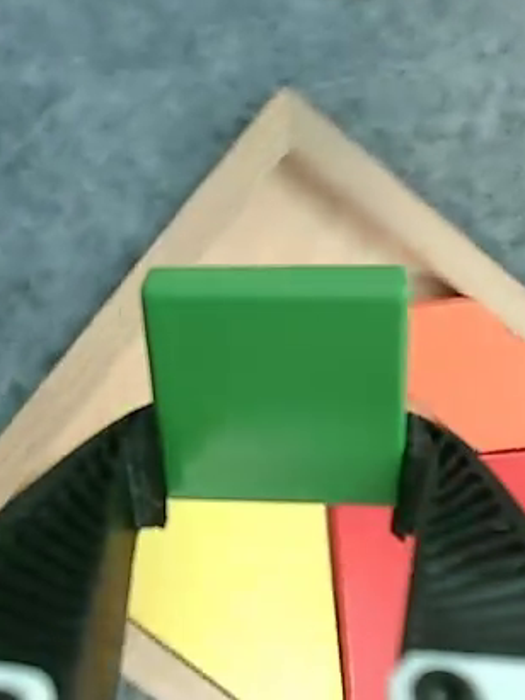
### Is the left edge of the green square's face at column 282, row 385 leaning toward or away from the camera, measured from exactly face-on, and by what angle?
6° away from the camera

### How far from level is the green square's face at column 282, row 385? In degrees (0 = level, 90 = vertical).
29°

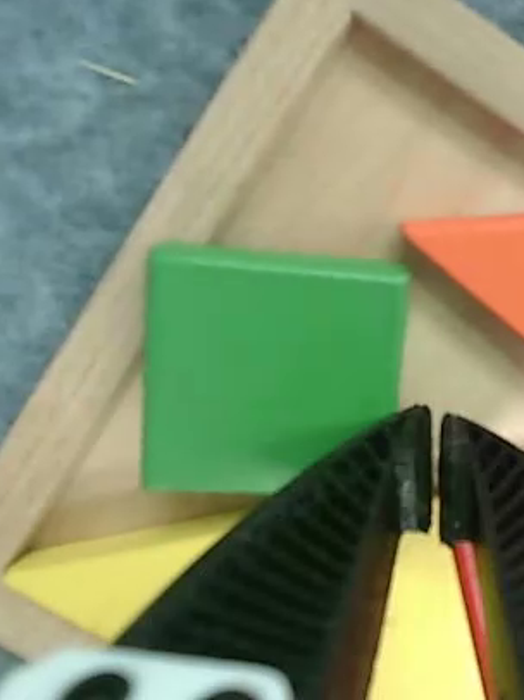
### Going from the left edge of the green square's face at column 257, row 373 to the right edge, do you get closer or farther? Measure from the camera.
Closer

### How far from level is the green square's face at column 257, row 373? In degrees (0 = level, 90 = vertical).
6°

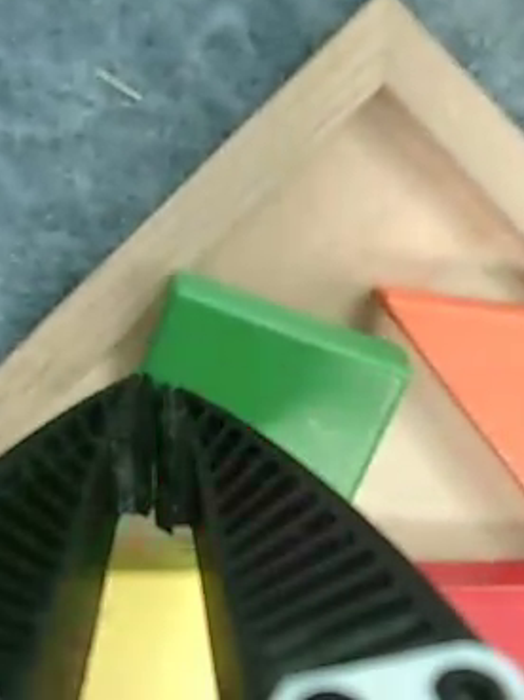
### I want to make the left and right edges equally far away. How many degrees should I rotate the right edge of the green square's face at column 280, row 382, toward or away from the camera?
Turn it 4° toward the camera

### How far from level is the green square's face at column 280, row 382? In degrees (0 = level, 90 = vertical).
6°

